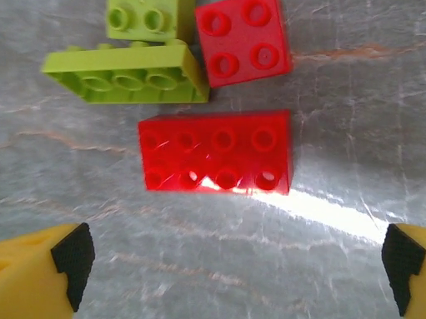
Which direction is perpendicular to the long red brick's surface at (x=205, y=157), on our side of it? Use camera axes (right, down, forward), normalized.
[-0.33, 0.27, -0.90]

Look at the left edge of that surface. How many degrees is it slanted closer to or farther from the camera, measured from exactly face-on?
21 degrees farther.

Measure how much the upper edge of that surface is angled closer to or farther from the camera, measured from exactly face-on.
17 degrees closer.

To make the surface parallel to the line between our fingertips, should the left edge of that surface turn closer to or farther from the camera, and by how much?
Turn it 15 degrees closer to the camera.

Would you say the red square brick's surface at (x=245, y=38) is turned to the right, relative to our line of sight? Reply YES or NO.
NO

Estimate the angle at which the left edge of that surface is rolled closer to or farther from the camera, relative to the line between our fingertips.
16 degrees farther.

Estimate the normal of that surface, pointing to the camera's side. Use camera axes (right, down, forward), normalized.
[-0.33, 0.26, -0.91]

